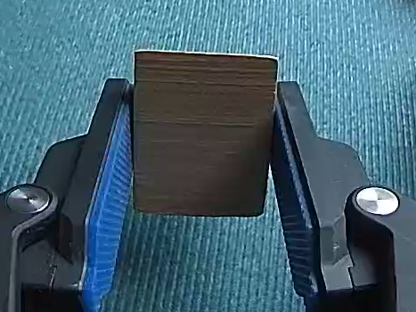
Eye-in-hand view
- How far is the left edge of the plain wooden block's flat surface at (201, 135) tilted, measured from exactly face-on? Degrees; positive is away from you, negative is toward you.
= 2
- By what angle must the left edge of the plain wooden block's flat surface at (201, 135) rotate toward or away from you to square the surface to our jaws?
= Turn it toward me by 3 degrees.
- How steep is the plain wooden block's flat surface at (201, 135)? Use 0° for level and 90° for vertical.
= 50 degrees.
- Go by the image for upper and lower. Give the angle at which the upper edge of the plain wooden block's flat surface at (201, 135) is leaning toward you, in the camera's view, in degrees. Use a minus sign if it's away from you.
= 24
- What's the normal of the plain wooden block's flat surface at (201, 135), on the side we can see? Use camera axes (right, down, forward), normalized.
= (-0.02, 0.44, -0.90)
